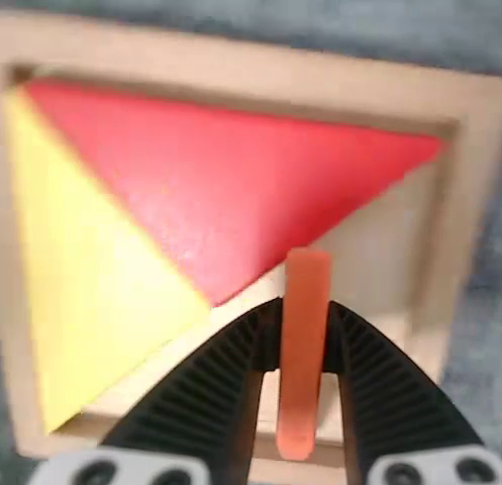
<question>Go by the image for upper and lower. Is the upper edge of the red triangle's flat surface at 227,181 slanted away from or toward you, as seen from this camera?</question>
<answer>toward</answer>
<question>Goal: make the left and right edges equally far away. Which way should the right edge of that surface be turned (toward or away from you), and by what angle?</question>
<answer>turn it 16 deg away from me</answer>
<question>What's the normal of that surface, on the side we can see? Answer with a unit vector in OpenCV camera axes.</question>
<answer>[-0.23, 0.30, -0.93]</answer>
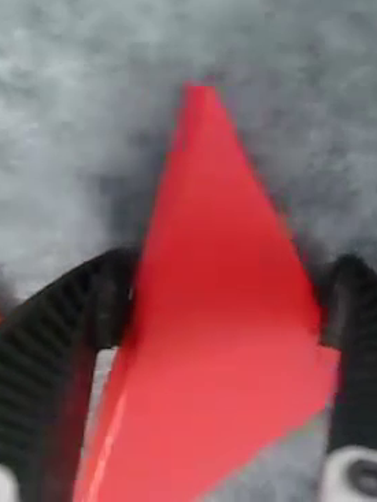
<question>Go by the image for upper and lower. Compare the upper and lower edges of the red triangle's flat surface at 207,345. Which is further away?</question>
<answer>lower</answer>
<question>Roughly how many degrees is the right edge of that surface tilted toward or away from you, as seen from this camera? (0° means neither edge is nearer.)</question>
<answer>6 deg away</answer>
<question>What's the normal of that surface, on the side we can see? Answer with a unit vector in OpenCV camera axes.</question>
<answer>[0.06, 0.48, -0.88]</answer>
